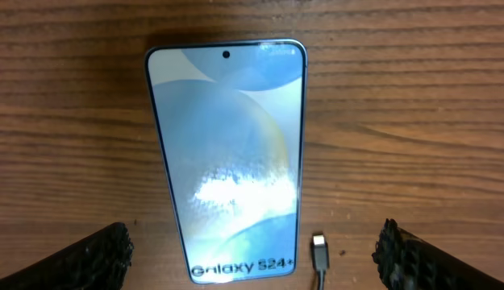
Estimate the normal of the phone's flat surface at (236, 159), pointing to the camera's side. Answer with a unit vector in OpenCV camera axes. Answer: [0.09, 0.42, -0.90]
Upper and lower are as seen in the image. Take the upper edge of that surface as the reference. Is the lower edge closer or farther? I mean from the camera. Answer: Farther
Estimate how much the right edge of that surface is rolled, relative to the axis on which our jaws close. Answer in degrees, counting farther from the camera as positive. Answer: 7
